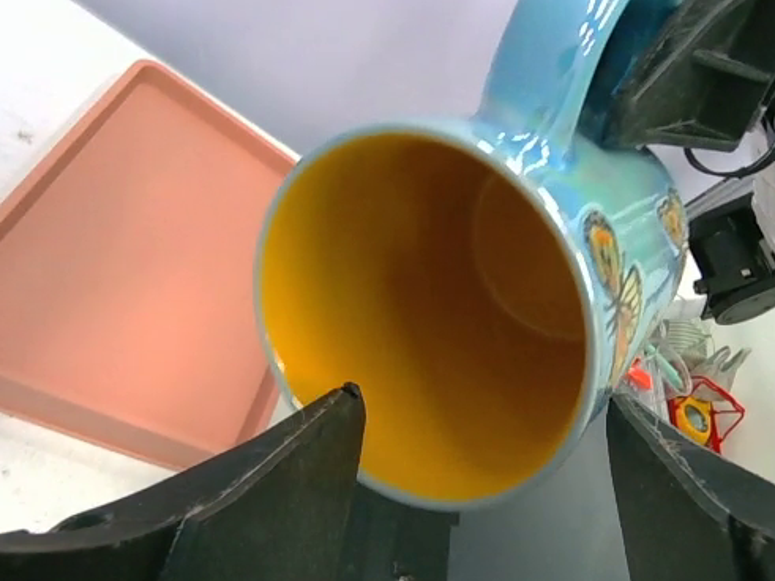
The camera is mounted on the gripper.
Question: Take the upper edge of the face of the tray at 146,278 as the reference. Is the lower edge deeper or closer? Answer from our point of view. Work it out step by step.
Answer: Normal (right, down, forward): x=0.59, y=-0.48, z=-0.65
Result: closer

